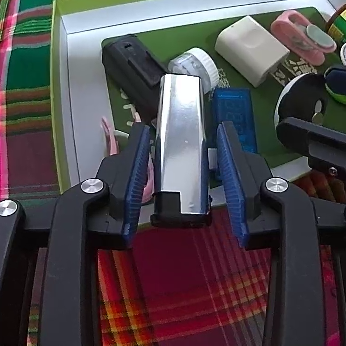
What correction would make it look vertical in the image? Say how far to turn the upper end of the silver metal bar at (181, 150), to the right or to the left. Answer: Turn it 1 degree to the right
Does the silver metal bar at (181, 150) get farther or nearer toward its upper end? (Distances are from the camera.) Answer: Farther
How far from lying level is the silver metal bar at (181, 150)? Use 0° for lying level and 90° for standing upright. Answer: 9 degrees
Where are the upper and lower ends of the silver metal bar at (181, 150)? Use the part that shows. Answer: (179, 72) and (183, 227)
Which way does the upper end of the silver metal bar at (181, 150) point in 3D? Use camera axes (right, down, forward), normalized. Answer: x=0.00, y=-0.91, z=0.42
